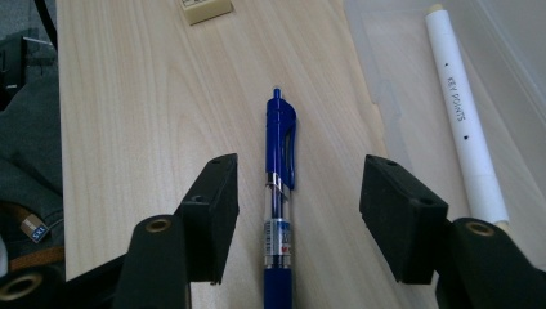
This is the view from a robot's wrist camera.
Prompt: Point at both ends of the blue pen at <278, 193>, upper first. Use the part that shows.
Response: <281, 88> and <275, 308>

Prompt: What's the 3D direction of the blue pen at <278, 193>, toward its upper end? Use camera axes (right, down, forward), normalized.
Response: (0.03, -0.90, 0.44)

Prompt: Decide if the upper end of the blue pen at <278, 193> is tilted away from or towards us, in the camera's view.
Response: away

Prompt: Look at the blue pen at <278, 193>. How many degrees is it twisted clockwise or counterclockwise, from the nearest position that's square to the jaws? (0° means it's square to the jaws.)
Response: CW by 3 degrees

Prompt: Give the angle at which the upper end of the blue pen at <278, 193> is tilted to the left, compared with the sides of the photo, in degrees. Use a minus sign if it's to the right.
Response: -2

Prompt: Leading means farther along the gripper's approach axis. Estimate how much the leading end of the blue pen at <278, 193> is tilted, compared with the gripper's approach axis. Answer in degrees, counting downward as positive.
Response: -46

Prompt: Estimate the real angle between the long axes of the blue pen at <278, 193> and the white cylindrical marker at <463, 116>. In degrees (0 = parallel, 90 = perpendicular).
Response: 2 degrees

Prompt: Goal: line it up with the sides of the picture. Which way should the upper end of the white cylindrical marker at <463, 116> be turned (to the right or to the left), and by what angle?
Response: turn it right by 15 degrees

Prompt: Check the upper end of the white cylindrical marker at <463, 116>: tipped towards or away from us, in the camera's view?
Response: away

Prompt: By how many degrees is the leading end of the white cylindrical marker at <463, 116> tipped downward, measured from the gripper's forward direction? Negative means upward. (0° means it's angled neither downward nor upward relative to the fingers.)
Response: -47

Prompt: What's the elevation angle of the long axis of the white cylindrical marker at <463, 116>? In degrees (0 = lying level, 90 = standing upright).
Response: 0 degrees

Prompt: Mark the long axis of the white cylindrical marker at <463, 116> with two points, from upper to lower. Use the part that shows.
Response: <434, 5> and <493, 230>

